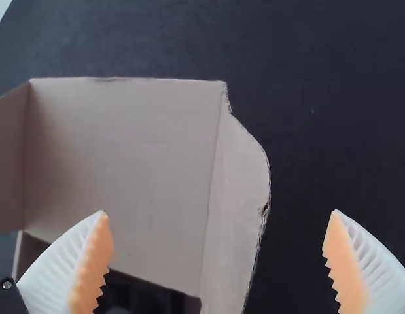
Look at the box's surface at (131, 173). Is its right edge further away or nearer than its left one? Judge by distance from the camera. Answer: nearer
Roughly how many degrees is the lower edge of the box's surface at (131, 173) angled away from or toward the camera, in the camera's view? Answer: toward by 2 degrees
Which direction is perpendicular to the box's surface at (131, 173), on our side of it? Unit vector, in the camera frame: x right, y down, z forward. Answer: x=-0.34, y=-0.08, z=-0.94
